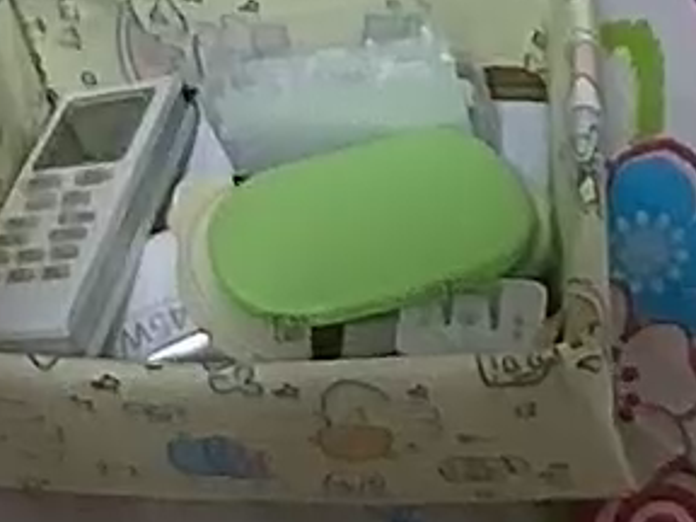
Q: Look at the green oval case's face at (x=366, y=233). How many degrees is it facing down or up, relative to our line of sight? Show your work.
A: Normal (right, down, forward): x=-0.17, y=-0.71, z=-0.68
Result: 47° up
